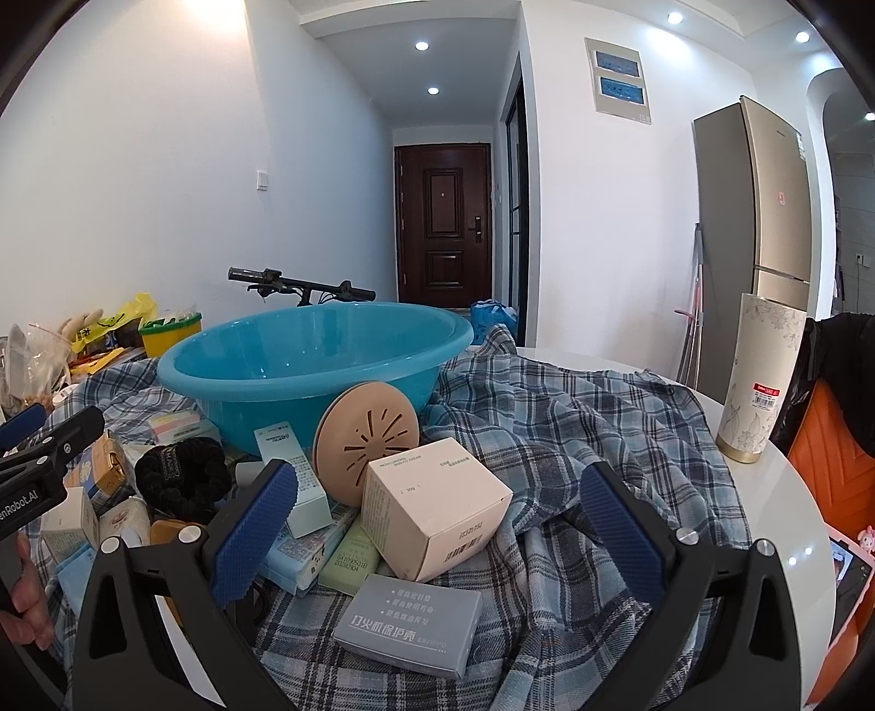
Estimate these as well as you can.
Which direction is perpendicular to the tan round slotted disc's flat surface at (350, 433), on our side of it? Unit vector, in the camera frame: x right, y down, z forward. x=0.76, y=0.04, z=-0.65
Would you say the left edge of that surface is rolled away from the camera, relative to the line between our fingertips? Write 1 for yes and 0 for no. 0
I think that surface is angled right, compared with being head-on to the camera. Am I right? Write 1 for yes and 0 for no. 1
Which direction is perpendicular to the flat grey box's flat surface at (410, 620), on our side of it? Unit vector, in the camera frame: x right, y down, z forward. x=-0.12, y=-0.94, z=-0.31
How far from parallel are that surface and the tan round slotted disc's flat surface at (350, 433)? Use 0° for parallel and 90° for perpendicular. 86°
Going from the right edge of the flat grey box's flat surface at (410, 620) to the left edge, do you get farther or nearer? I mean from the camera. farther
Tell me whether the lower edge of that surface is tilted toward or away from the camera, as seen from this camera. toward the camera
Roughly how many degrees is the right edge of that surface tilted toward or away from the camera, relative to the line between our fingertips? toward the camera by 7°
